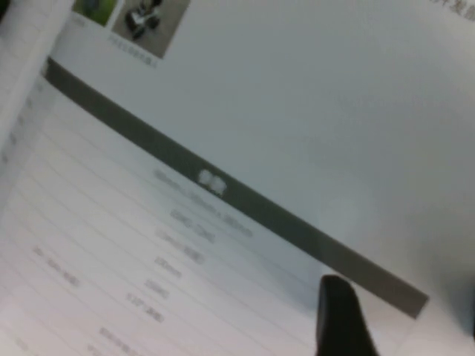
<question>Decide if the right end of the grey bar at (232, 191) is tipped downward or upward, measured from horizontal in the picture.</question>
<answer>down</answer>
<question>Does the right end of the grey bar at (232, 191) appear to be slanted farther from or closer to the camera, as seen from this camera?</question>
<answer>closer</answer>
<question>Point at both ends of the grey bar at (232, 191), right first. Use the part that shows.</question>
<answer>(422, 310) and (42, 72)</answer>
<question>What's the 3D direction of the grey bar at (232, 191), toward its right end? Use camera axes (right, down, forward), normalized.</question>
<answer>[0.82, 0.51, -0.26]</answer>
